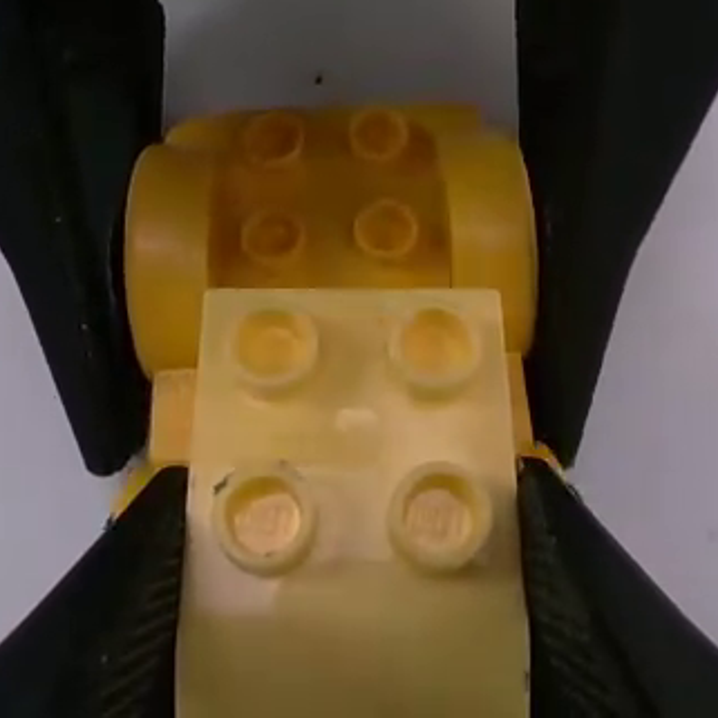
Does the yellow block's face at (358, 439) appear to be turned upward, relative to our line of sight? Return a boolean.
true
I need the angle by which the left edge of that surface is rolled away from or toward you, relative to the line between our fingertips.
toward by 1°
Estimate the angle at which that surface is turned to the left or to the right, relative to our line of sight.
right by 1°
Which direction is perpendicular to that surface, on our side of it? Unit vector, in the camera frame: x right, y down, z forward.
(0.01, -0.27, -0.96)
